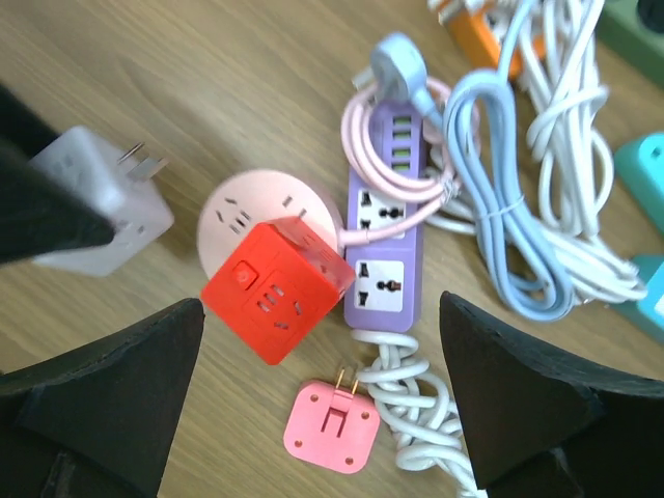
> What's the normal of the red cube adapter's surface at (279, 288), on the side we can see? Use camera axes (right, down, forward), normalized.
x=-0.15, y=0.07, z=-0.99
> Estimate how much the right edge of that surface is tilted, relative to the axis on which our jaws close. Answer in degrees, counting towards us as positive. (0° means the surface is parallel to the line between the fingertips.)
8
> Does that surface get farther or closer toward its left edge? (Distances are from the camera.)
farther
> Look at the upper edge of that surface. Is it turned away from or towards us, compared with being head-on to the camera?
towards
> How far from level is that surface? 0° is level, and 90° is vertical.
11 deg
